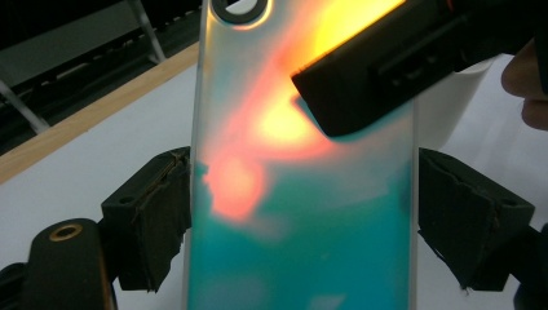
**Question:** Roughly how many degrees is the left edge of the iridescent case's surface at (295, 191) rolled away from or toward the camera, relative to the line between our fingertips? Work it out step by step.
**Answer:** Normal (right, down, forward): [0.01, -0.04, -1.00]
Line between the fingertips: [1.00, 0.00, 0.00]
Result: toward the camera by 1°

